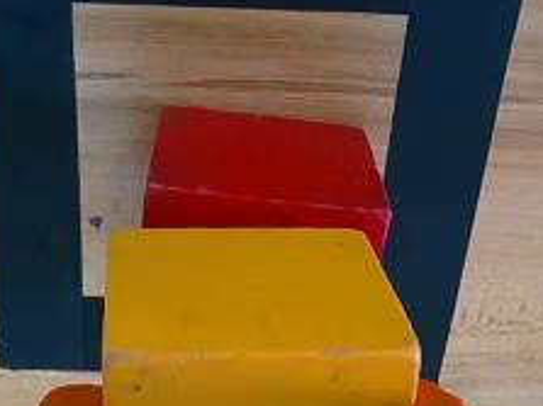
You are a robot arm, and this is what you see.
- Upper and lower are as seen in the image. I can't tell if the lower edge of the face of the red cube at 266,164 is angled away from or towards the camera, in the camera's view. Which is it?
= Towards the camera.
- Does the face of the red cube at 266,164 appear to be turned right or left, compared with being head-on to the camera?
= Right.
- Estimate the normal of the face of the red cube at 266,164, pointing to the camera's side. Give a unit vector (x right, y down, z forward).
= (0.14, -0.91, -0.39)
